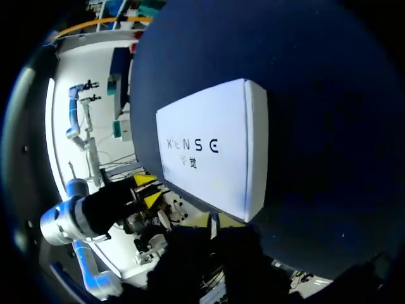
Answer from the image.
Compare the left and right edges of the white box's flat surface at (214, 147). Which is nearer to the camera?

Right.

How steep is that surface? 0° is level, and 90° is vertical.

0 degrees.

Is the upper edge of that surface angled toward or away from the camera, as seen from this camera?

Toward.

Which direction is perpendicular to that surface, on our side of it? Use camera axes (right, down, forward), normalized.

[-0.76, 0.20, -0.62]

